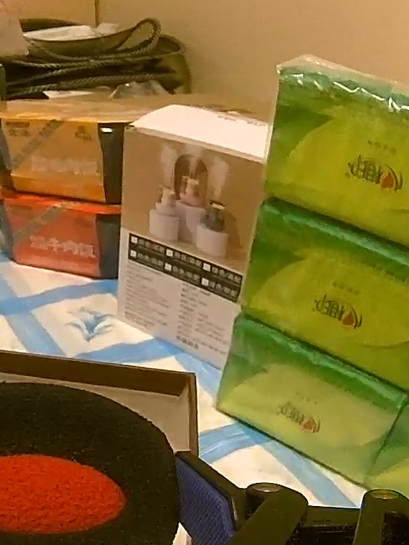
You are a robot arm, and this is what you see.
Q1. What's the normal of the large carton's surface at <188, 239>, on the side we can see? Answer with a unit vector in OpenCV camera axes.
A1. x=-0.51, y=0.33, z=-0.79

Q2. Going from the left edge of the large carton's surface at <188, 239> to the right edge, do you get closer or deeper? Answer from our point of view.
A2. Closer

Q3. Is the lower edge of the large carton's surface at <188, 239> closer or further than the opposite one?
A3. Further

